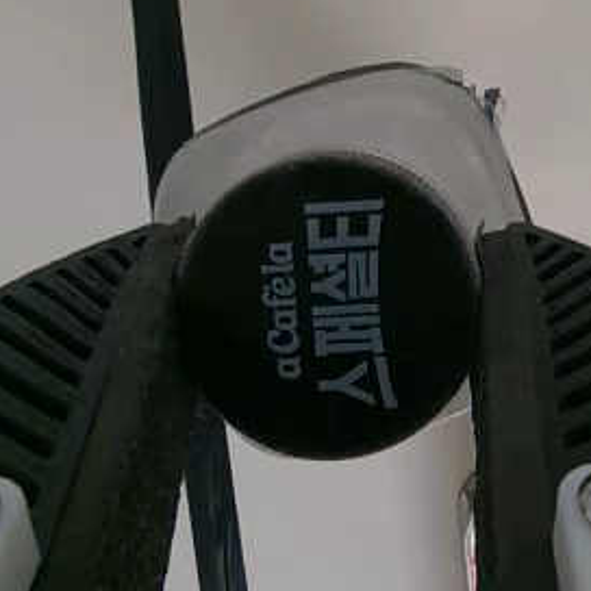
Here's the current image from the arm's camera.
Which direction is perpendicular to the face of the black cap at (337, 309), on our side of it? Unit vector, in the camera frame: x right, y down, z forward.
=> (-0.16, 0.31, -0.94)
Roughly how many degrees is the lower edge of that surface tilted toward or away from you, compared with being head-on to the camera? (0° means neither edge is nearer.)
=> away from me by 19 degrees
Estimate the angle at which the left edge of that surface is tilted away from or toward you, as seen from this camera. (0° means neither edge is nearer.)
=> away from me by 7 degrees
